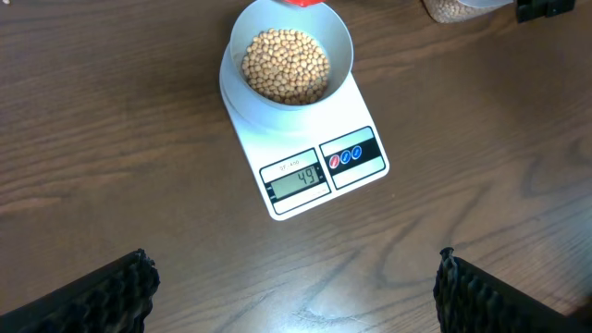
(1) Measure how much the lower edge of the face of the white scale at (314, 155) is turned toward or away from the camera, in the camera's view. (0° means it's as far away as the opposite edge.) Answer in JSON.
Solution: {"direction": "toward", "degrees": 5}
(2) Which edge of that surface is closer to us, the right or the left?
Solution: the left edge
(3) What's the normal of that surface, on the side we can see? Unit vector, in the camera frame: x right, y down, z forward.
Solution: (0.19, -0.05, -0.98)
